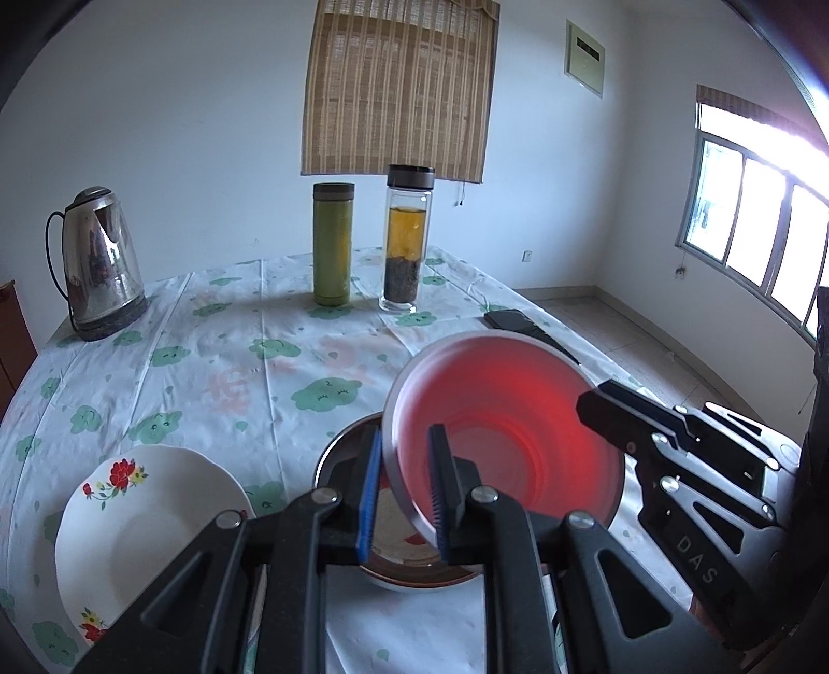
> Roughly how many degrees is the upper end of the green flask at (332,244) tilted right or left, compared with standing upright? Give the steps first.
Ends: upper (333,182); lower (333,306)
Axis, lower to upper (right, down, forward): [0.09, -0.87, -0.49]
Up: [0.11, -0.85, -0.52]
Result: 1 degree left.
